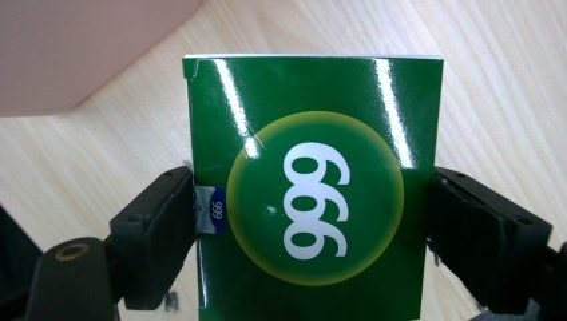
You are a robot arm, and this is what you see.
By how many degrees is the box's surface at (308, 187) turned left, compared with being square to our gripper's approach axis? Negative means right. 2
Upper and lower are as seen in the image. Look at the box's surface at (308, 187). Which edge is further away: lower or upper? lower
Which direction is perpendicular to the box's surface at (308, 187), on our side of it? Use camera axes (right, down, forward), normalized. [-0.02, 0.17, -0.98]
